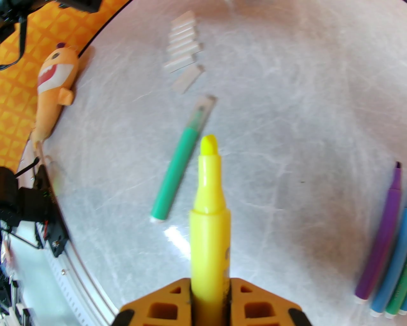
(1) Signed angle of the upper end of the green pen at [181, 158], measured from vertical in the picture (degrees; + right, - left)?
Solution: 22
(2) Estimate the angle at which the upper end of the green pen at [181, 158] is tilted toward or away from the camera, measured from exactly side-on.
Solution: 13 degrees away
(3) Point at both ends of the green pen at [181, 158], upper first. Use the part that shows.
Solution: [207, 95] and [156, 223]
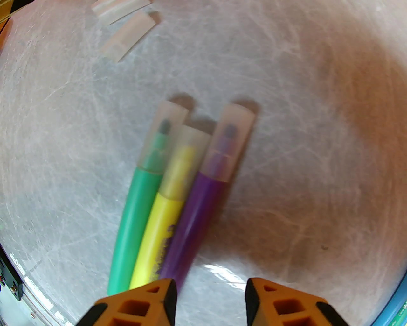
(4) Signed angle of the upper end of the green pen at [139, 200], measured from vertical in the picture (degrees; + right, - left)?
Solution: 16
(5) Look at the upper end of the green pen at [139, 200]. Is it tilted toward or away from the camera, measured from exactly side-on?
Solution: Toward
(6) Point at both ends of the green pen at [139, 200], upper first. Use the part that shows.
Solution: [172, 103] and [116, 297]
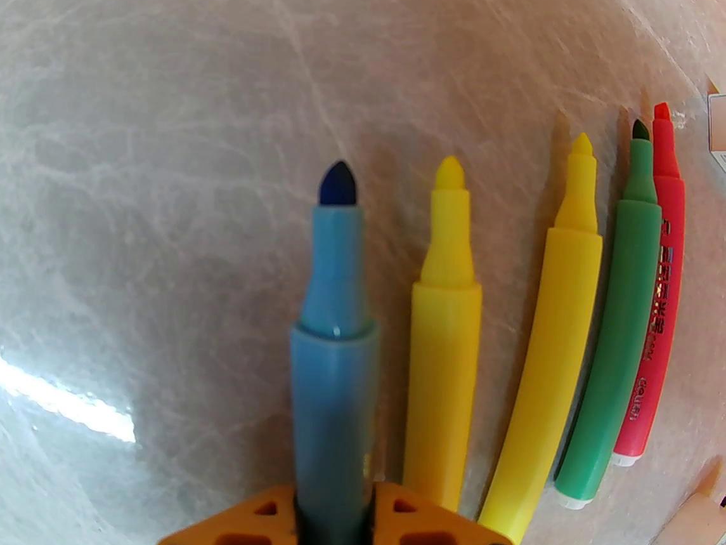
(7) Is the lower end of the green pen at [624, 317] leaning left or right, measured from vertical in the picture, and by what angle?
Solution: 11 degrees left
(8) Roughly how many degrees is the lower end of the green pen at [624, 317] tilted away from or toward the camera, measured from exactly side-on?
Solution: 6 degrees away
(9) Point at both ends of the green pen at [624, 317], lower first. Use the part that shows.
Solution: [565, 506] and [638, 120]
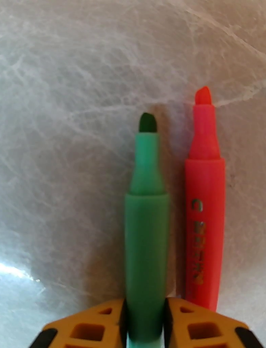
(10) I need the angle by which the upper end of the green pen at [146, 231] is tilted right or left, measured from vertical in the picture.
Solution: 1 degree right
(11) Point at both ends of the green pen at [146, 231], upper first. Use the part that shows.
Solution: [147, 113] and [144, 347]
